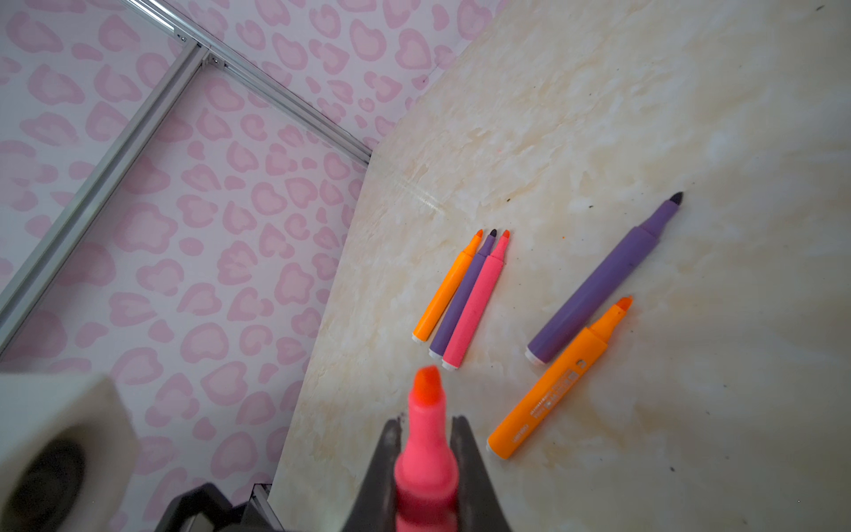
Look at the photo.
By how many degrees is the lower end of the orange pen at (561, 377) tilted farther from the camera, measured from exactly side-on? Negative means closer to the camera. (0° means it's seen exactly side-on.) 13
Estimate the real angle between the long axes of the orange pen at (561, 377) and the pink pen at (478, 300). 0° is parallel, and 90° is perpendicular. 18 degrees
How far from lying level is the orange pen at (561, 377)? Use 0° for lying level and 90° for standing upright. 1 degree
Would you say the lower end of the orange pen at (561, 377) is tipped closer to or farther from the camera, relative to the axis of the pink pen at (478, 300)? farther
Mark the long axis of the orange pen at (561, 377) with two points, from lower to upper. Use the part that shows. (493, 454) and (630, 297)
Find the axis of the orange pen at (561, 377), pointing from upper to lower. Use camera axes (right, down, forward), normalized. [-0.56, 0.80, 0.22]
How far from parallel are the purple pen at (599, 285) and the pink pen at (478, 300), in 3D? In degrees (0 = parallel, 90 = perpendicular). 21 degrees
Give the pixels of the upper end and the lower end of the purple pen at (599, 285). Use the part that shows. (682, 192) and (532, 362)
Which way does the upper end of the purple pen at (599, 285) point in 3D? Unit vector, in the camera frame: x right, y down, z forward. [0.57, -0.78, -0.26]
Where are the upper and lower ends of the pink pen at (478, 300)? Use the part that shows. (508, 231) and (447, 369)
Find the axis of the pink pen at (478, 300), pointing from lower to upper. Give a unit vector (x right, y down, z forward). [0.44, -0.90, 0.05]
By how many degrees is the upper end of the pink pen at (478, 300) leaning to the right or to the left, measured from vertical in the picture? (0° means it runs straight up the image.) 24 degrees right
